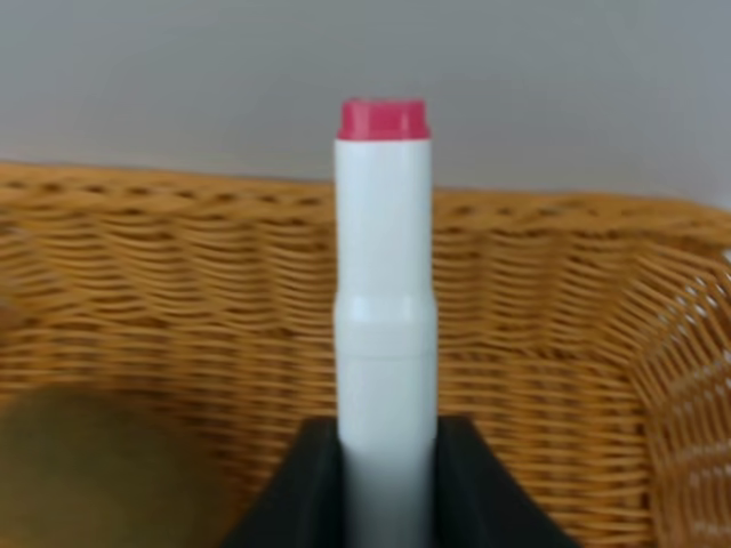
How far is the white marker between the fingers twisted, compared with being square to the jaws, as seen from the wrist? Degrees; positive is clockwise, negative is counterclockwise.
0
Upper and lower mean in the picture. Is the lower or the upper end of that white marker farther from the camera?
Lower.
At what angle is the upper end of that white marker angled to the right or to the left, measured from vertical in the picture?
0 deg.
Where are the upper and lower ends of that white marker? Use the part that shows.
(387, 99) and (387, 547)
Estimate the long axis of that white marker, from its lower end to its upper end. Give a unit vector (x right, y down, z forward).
[-0.01, -0.98, -0.22]
